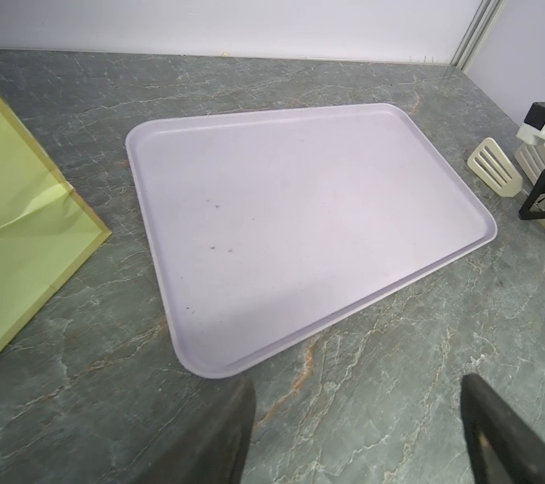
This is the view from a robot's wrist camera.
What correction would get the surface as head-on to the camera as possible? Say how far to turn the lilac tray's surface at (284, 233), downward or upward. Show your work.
Normal (right, down, forward): x=0.04, y=-0.53, z=-0.84
Result: turn it down by 34°
